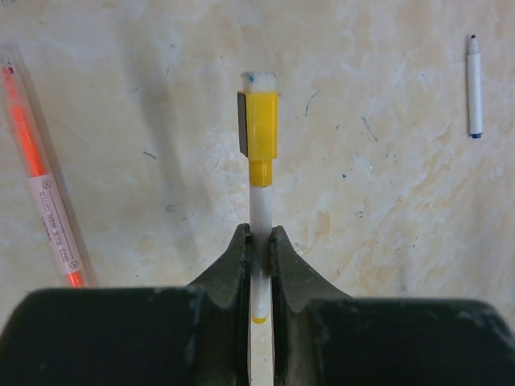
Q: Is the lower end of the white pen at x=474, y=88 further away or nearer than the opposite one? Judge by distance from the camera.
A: Further away.
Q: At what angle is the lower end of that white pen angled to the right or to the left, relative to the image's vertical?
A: 2° right.
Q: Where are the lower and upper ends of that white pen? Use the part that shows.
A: x=476, y=138 and x=472, y=34
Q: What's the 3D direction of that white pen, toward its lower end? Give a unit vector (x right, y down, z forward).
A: (0.25, 0.92, 0.31)
